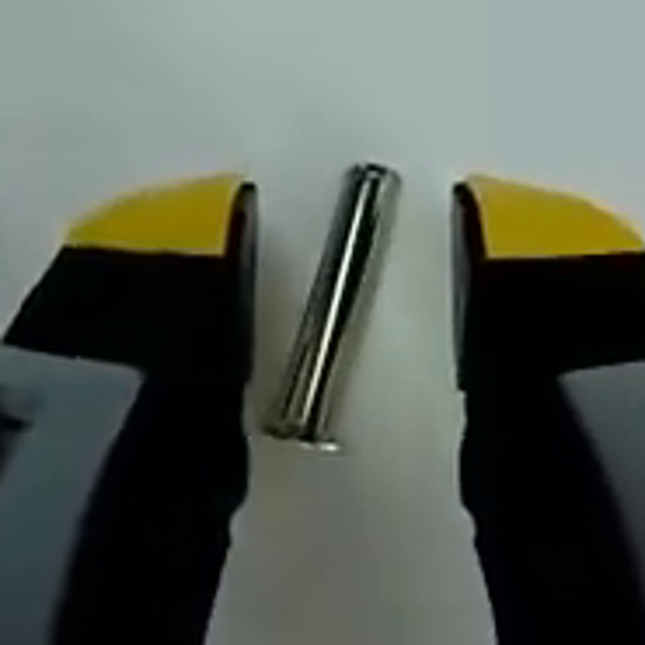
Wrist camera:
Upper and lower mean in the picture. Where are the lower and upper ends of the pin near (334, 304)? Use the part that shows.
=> (290, 441) and (376, 164)
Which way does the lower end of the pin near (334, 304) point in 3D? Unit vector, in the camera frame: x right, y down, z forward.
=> (-0.28, 0.96, -0.08)
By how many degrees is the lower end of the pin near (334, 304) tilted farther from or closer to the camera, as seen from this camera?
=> Closer to the camera by 7°
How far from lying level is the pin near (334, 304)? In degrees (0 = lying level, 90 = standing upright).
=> 2°
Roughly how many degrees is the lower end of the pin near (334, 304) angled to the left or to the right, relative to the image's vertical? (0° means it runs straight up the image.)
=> To the left by 17°
